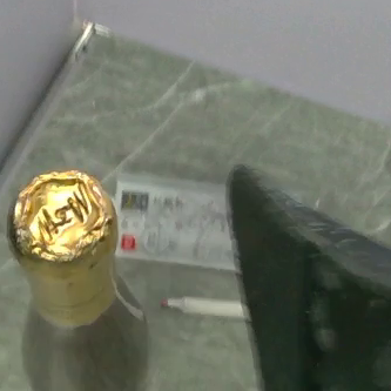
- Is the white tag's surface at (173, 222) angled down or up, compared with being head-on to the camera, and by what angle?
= 23° up.
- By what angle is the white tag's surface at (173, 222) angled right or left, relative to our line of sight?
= 9° right.
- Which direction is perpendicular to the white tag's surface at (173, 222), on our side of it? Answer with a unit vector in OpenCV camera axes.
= [0.17, -0.43, -0.88]
